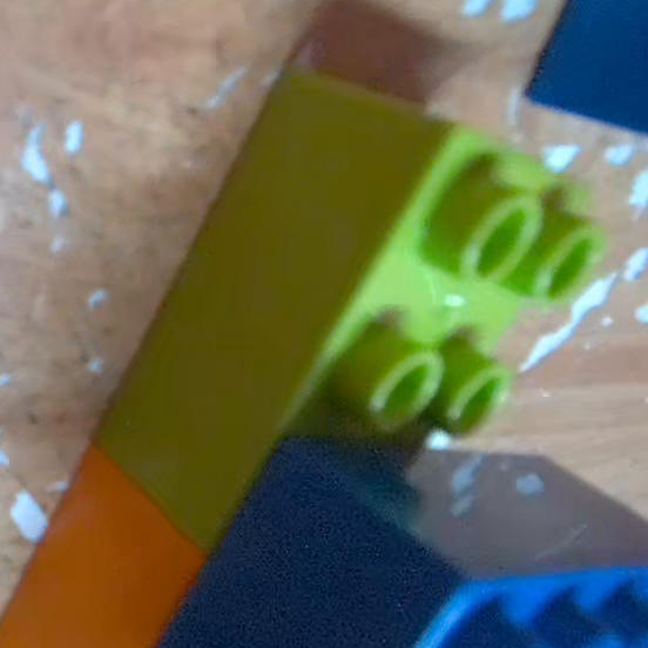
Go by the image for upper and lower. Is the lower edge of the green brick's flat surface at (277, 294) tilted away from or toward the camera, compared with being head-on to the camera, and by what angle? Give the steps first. Normal (right, down, forward): x=-0.36, y=-0.01, z=-0.93
Result: toward by 2°
